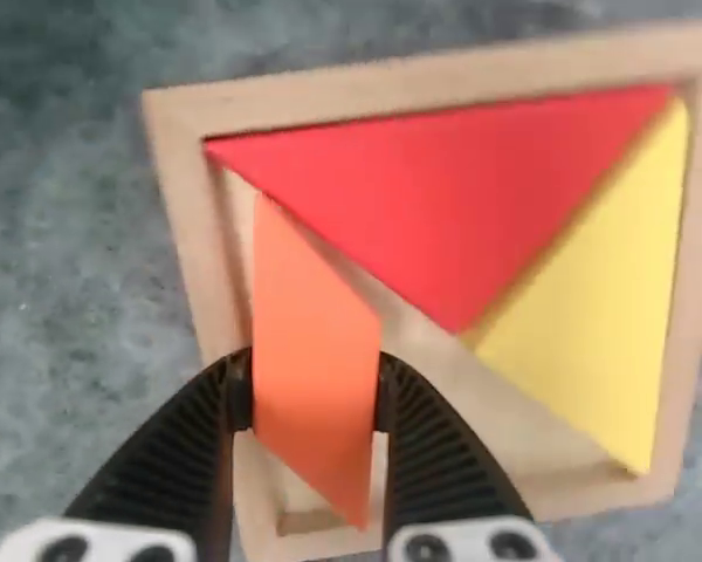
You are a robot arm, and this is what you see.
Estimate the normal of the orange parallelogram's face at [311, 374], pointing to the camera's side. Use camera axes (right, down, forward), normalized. (0.08, 0.14, -0.99)
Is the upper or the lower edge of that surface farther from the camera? lower
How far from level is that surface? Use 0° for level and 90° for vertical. 13 deg
